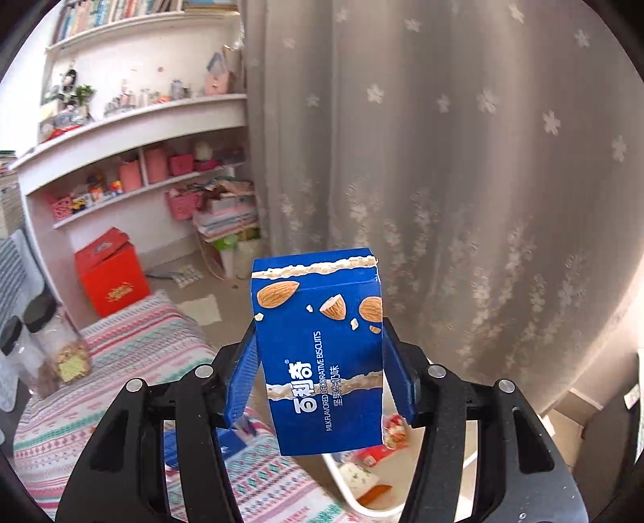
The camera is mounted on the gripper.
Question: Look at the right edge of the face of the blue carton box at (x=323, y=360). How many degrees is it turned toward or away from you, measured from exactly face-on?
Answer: 4° away

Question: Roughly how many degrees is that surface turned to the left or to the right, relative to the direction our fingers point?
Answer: 4° right

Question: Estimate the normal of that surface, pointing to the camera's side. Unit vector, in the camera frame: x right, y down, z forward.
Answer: (0.07, -0.04, -1.00)

